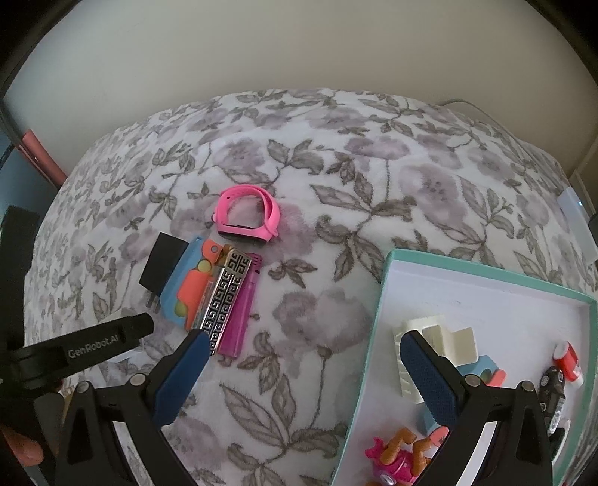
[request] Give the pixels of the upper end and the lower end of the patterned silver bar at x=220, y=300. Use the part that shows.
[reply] x=239, y=250 and x=202, y=351
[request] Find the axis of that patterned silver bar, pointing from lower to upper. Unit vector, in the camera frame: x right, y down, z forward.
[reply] (0.33, -0.90, 0.30)
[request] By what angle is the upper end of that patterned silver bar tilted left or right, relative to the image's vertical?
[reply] Right by 20 degrees
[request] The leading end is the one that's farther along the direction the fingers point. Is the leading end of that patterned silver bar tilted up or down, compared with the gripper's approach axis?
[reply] Up
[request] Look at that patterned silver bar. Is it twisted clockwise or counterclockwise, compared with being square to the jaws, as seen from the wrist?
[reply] Clockwise
